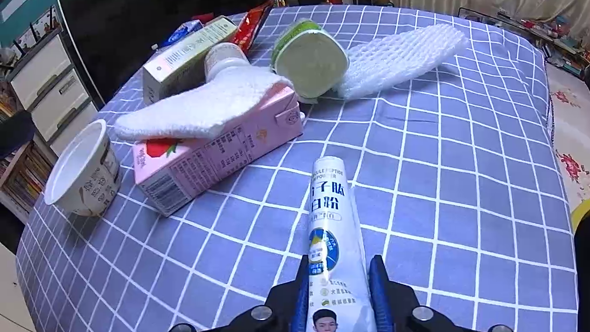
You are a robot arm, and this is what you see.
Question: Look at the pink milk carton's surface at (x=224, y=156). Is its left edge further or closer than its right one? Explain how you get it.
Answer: Normal (right, down, forward): x=0.51, y=0.55, z=-0.67
Result: closer

